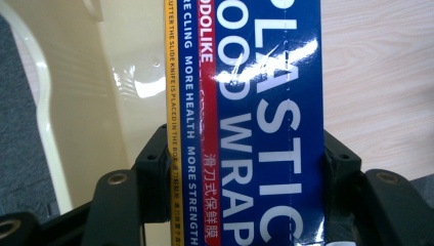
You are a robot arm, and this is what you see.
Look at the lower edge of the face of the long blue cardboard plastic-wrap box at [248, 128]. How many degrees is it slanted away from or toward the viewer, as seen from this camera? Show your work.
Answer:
Normal (right, down, forward): x=0.04, y=0.01, z=-1.00
Result: 2° away
